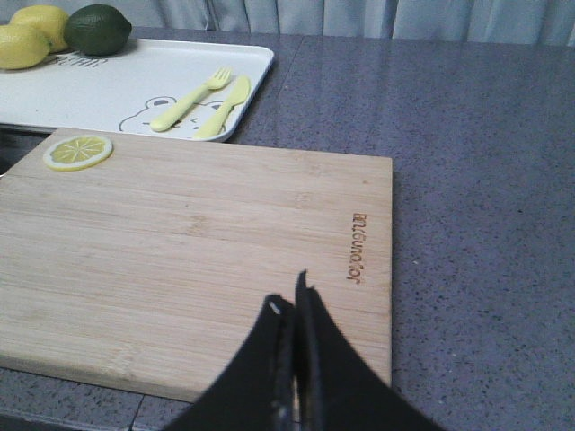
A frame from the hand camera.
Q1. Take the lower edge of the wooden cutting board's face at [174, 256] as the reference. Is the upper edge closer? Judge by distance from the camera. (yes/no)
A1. no

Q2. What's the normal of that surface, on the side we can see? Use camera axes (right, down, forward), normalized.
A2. [-0.01, -0.76, -0.65]

